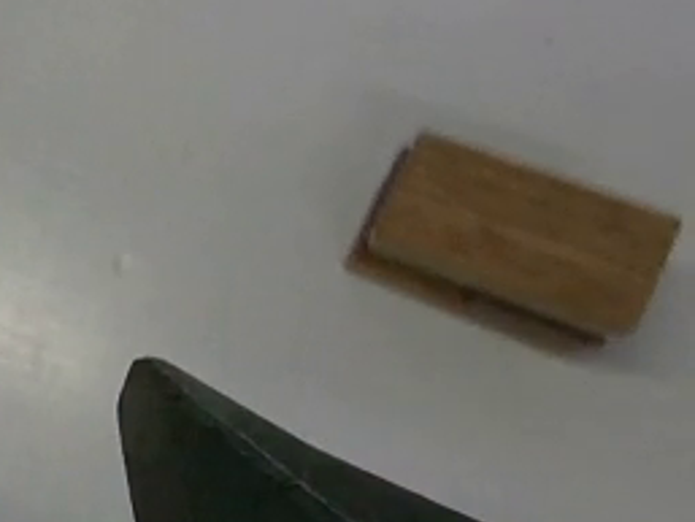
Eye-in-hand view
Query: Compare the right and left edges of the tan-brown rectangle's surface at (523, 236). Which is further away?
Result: The right edge.
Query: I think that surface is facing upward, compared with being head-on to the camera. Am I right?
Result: Yes.
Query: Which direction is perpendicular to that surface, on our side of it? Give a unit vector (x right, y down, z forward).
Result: x=0.10, y=-0.13, z=-0.99
